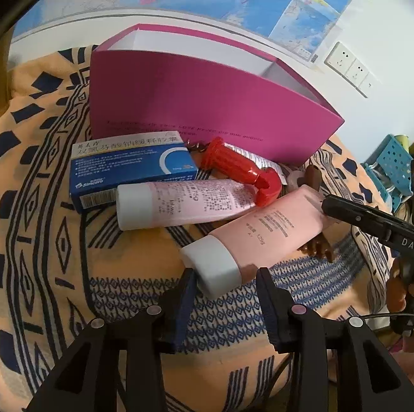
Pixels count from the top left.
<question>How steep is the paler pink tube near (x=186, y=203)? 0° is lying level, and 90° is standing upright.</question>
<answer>5°</answer>
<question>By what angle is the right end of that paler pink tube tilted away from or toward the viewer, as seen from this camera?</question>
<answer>away from the viewer by 27°</answer>
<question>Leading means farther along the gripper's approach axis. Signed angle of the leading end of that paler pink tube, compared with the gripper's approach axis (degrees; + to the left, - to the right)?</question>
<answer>-55</answer>
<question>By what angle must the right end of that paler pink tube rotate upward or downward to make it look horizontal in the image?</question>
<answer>turn it downward by 6°</answer>
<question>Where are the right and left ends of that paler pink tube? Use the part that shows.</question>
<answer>(x=257, y=196) and (x=116, y=211)</answer>
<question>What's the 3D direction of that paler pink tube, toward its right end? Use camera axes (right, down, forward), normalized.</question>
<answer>[0.87, -0.10, 0.48]</answer>
